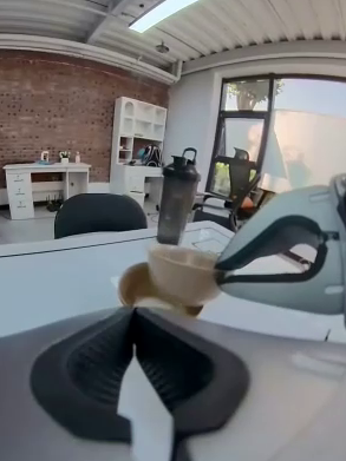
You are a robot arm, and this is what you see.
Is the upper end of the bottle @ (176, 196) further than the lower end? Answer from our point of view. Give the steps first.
Ends: upper (185, 146); lower (166, 244)
Axis, lower to upper (right, down, forward): (0.20, -0.90, -0.38)
Result: no

